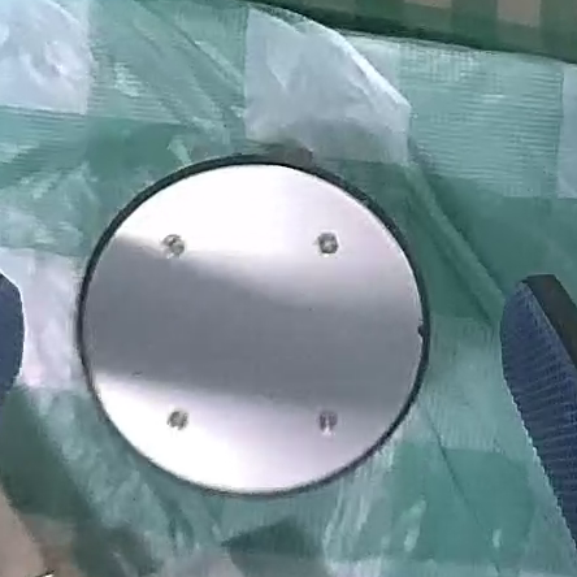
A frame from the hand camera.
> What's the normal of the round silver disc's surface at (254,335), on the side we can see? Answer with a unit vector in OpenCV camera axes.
(0.01, 0.14, -0.99)
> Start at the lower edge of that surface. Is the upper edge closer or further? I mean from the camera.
closer
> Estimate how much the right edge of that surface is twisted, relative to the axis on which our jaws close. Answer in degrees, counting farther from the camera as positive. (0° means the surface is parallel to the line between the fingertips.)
-2
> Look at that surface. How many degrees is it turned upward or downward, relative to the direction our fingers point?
21° upward
